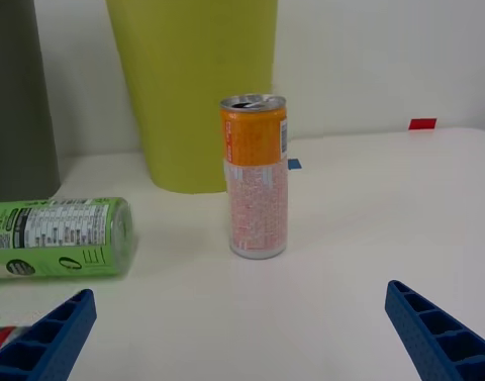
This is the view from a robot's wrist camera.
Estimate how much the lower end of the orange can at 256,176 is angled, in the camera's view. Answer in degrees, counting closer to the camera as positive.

-26

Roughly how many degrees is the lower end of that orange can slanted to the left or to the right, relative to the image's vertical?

to the right by 5°

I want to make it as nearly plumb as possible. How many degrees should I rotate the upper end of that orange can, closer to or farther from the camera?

turn it farther from the camera by 1°

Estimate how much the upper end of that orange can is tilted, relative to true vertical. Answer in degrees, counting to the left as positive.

2

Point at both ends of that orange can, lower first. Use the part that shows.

262,258 and 249,94

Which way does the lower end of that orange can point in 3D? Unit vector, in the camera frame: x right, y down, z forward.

(0.09, 0.89, 0.44)

